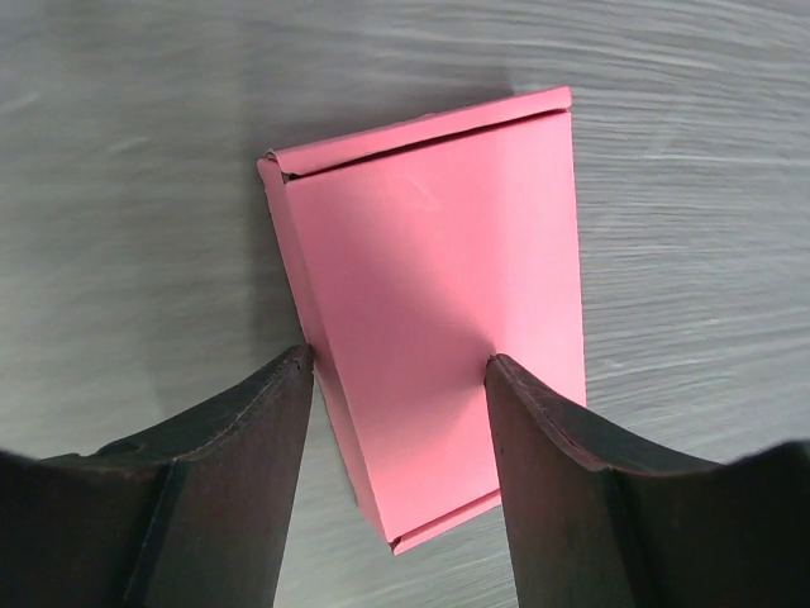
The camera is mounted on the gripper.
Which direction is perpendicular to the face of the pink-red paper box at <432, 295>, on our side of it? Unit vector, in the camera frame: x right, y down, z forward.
[0.38, 0.32, -0.87]
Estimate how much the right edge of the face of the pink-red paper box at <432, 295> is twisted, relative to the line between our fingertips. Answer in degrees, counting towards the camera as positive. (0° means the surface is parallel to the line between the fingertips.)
-23
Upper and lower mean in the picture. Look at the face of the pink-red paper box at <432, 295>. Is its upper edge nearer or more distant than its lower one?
Nearer.
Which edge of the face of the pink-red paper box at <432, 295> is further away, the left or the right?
Right.
